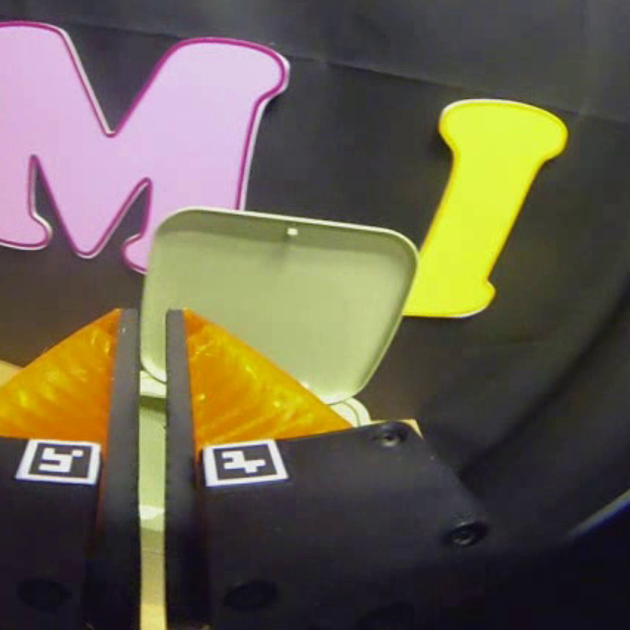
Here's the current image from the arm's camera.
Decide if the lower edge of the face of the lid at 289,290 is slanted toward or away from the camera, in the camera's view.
away
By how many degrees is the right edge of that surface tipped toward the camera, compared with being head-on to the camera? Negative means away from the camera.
0
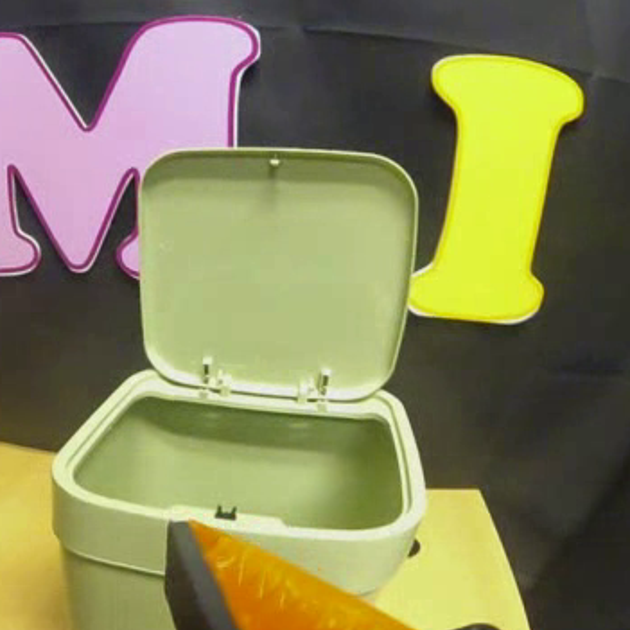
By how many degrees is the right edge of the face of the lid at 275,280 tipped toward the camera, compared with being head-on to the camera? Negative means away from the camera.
4
